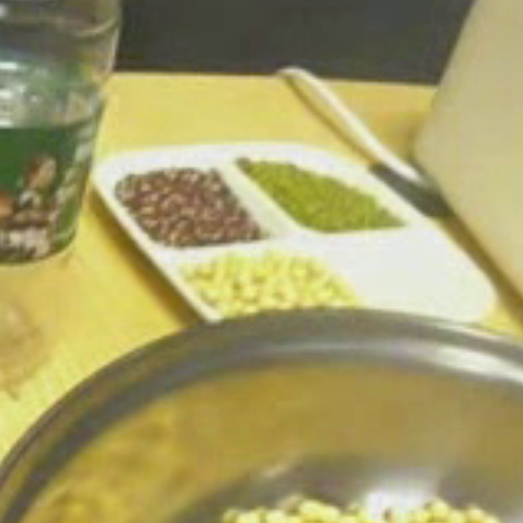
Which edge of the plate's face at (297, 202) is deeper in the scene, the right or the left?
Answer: the right edge
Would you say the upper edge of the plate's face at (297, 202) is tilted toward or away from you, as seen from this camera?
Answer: away from me
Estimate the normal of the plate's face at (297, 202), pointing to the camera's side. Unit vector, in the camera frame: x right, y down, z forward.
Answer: (0.22, -0.81, -0.54)
